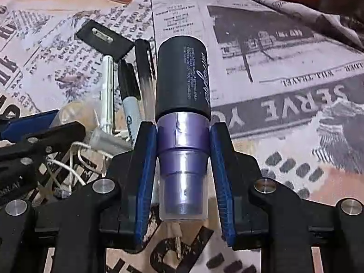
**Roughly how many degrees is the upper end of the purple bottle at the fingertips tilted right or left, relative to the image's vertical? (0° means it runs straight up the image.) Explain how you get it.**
Ends: upper (x=182, y=35); lower (x=183, y=221)
Result: 0°

